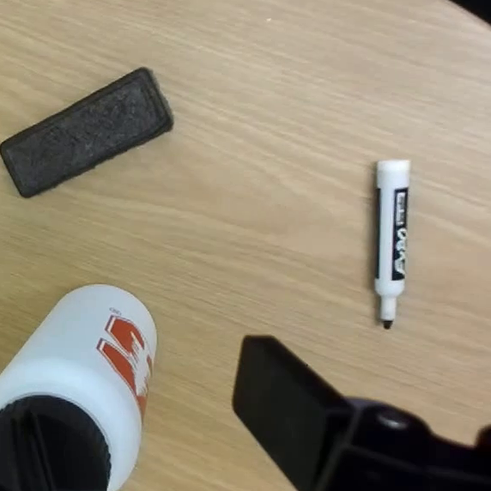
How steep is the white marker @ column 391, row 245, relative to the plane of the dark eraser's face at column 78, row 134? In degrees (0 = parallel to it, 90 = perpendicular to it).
4 deg
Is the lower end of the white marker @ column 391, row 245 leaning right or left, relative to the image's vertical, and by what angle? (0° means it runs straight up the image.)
Left by 2 deg
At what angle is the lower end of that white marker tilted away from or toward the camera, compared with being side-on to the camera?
Away by 12 deg
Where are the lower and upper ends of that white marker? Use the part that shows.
column 387, row 328 and column 394, row 160
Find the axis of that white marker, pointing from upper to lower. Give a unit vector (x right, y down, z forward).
(0.02, 0.98, 0.20)
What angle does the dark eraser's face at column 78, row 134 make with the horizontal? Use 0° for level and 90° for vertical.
2 deg
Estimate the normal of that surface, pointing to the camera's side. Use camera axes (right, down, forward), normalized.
(0.10, 0.12, -0.99)
